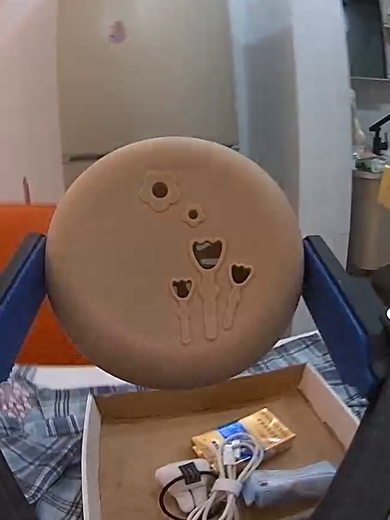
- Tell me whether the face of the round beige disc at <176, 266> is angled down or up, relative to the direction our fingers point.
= up
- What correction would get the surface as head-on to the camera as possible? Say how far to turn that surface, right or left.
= turn it left by 1°
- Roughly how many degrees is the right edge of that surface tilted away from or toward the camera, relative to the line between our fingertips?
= toward by 1°
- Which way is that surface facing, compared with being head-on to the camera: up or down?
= up
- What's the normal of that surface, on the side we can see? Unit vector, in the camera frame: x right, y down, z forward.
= x=0.06, y=-0.18, z=-0.98
